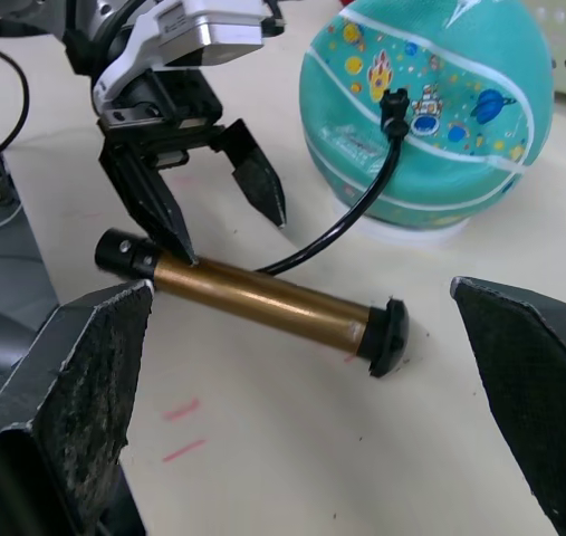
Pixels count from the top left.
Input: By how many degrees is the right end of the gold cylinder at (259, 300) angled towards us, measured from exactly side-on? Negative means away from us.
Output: 12
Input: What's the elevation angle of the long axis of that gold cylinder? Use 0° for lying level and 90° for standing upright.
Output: 4 degrees
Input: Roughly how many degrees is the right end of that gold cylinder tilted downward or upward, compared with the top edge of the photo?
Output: Down by 17 degrees
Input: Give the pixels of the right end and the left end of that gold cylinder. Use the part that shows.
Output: (364, 333) and (155, 267)
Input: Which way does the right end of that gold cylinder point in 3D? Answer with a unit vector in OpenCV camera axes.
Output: (0.95, 0.28, -0.16)
